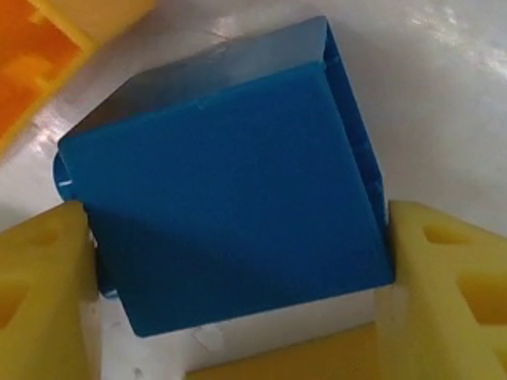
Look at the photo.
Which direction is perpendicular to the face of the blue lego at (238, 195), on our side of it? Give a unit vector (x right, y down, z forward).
(-0.10, 0.46, -0.88)
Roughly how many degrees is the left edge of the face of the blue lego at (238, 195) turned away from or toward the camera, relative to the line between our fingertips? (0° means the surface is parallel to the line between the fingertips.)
Away by 8 degrees.
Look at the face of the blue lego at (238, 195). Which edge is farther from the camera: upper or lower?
Lower.
